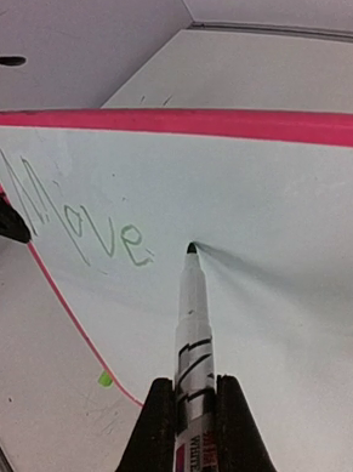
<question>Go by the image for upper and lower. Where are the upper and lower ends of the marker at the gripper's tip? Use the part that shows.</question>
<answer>x=193, y=243 and x=196, y=471</answer>
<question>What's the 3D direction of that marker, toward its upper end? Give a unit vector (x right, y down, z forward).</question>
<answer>[0.03, -0.48, 0.88]</answer>
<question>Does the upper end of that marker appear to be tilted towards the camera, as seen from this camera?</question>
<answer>No</answer>
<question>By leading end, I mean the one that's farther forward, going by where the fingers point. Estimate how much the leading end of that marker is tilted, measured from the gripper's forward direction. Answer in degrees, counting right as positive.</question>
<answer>-1</answer>
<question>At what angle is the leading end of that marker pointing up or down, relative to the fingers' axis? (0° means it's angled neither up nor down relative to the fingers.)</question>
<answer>Down by 5 degrees</answer>
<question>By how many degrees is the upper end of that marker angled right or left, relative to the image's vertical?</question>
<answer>Left by 1 degree</answer>
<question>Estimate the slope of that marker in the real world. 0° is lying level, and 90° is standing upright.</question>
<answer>22 degrees</answer>
